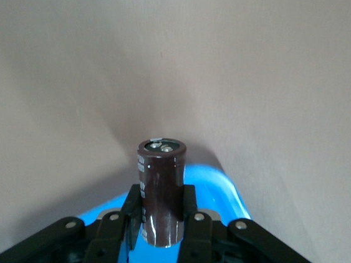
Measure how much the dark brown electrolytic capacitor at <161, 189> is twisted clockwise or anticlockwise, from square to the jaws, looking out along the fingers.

clockwise by 2°

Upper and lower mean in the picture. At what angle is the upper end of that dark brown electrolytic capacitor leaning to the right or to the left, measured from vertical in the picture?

0°

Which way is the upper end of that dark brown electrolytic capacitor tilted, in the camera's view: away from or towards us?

towards

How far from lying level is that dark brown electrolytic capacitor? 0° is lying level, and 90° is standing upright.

3°

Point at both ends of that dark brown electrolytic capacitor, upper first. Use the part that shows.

<162, 138> and <161, 247>

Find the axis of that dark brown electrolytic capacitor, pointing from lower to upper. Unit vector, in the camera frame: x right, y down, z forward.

[0.02, -0.96, -0.28]

